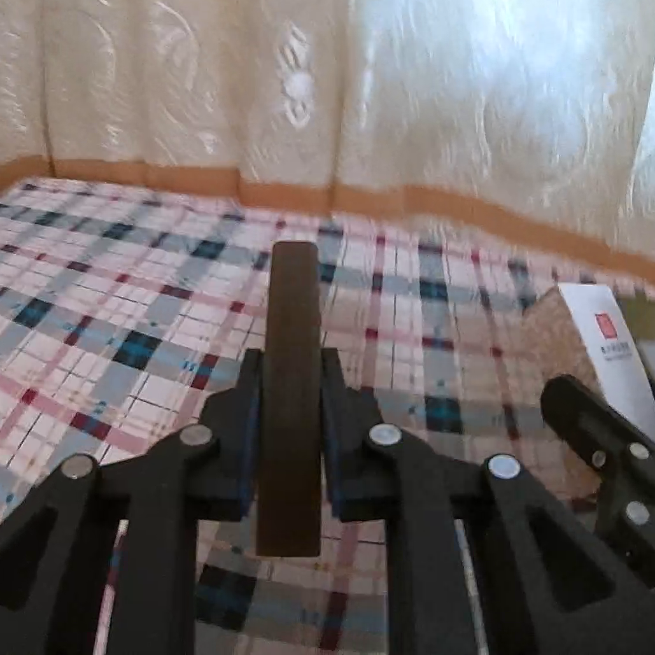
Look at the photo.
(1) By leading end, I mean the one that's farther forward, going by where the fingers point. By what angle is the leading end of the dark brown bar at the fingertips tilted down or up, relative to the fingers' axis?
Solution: Up by 39 degrees.
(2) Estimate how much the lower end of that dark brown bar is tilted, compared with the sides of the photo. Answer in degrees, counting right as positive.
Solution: -2
